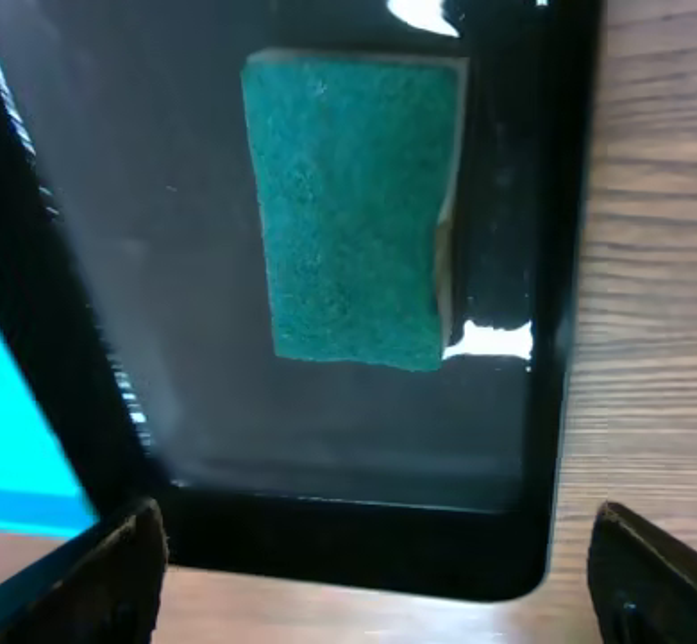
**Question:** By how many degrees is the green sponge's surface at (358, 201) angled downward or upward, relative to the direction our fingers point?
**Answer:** Downward by 10°.

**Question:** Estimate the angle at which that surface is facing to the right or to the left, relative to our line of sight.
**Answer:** To the left by 12°.

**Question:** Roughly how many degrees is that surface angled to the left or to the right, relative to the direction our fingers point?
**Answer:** To the left by 10°.

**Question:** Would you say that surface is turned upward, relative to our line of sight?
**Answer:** No.

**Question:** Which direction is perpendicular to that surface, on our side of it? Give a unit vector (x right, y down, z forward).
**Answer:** [-0.21, 0.56, -0.80]

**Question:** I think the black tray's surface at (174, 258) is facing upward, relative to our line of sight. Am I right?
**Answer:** No.

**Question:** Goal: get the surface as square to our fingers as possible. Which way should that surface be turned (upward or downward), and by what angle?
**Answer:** Turn it upward by 8°.

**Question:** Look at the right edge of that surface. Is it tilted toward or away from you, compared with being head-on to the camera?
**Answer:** Toward me.

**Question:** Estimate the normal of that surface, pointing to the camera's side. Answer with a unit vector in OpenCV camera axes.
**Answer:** [-0.23, 0.53, -0.82]

